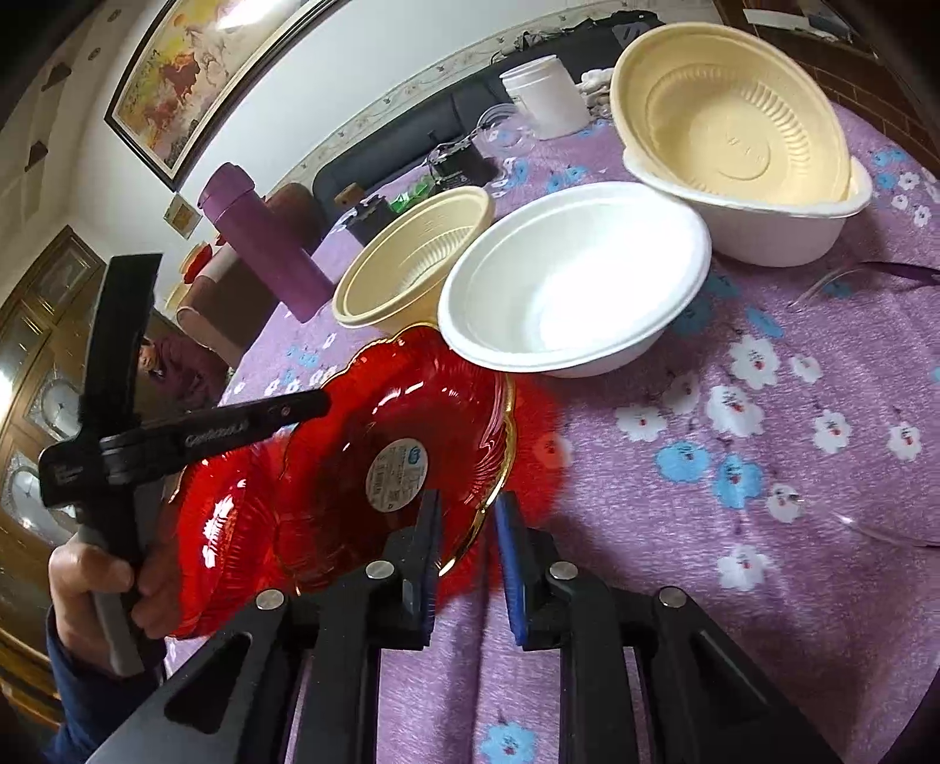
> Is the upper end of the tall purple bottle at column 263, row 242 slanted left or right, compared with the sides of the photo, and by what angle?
Left by 39 degrees.
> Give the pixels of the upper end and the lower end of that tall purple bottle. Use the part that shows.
column 210, row 175 and column 320, row 310
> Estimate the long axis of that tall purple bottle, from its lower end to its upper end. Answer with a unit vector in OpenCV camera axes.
[-0.48, -0.67, -0.57]
